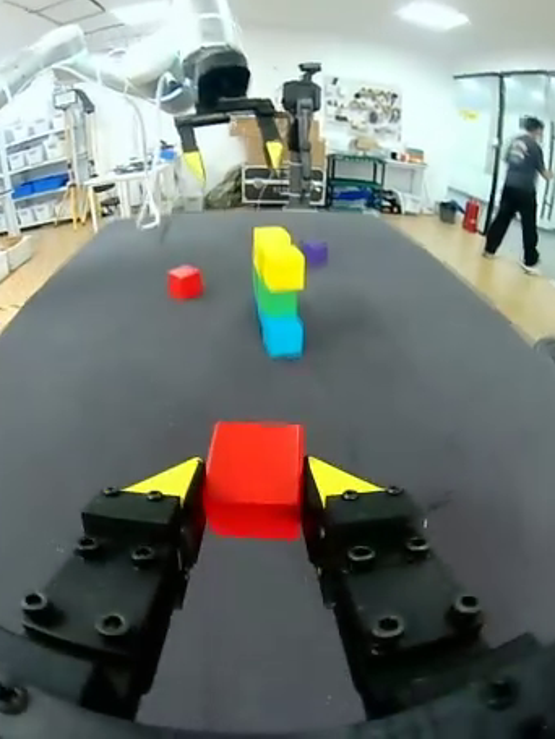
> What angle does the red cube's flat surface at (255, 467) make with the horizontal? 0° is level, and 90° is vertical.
3°.
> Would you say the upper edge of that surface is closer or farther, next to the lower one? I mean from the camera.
Farther.
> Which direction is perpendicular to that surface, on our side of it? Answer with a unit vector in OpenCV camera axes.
[0.08, -0.80, -0.60]
